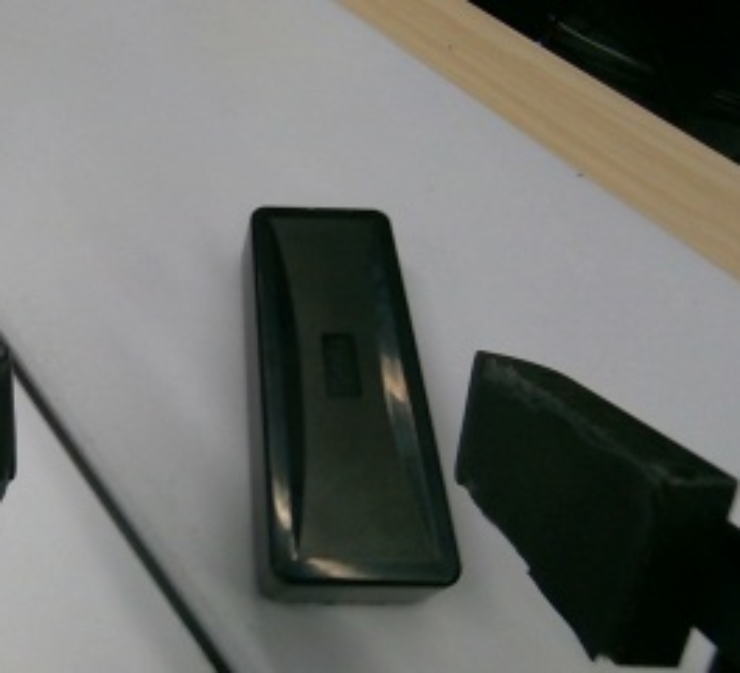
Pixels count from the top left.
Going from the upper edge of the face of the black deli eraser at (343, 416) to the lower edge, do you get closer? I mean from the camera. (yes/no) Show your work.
Normal (right, down, forward): x=0.27, y=-0.48, z=-0.83
Result: yes
